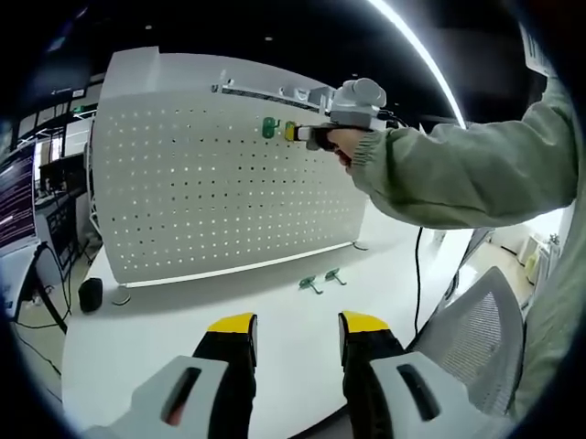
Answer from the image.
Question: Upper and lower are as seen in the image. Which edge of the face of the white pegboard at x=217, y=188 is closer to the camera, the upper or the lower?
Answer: The upper edge

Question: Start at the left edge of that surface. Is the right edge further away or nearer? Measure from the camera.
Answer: Further away

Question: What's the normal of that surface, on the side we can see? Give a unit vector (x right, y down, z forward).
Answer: x=0.54, y=0.33, z=-0.78

